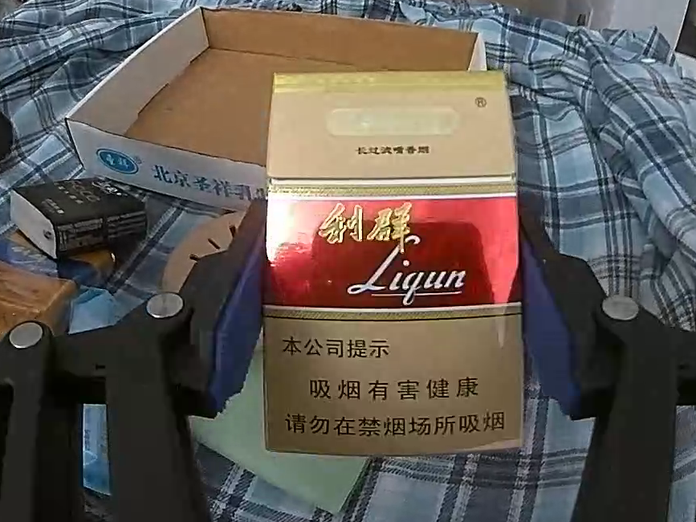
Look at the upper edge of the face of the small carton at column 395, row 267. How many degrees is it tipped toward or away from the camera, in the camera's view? 0°
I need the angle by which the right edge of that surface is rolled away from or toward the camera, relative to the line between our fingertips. toward by 3°
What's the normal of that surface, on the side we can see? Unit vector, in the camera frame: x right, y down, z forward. [-0.12, -0.01, -0.99]
